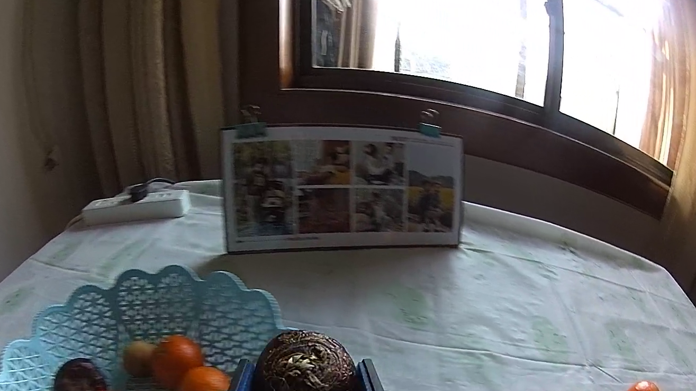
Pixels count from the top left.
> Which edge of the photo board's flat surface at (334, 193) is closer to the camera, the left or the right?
Left.
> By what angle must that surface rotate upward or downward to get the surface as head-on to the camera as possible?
Turn it 2° up.
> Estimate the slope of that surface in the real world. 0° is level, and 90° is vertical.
72°.
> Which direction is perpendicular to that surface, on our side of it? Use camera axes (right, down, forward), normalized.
(0.22, 0.04, -0.97)
